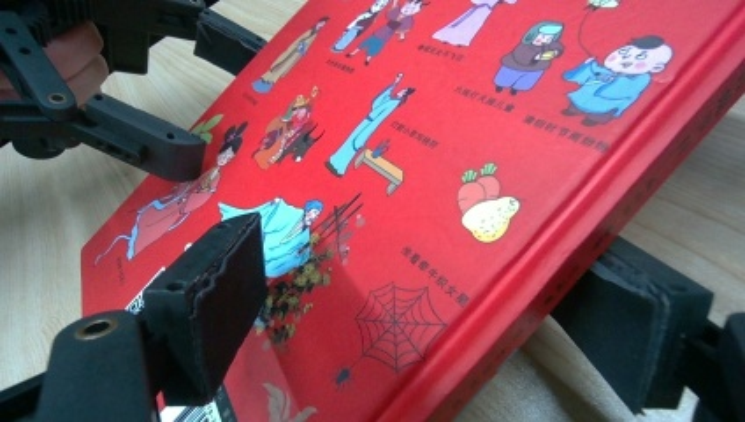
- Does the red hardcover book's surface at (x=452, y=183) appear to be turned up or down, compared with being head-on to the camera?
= Up.
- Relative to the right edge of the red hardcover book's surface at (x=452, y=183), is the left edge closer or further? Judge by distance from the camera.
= Further.
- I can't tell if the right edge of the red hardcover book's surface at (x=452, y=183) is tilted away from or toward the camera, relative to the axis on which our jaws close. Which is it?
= Toward the camera.
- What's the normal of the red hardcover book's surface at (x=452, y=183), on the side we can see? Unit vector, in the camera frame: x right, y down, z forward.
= (-0.47, -0.47, -0.75)
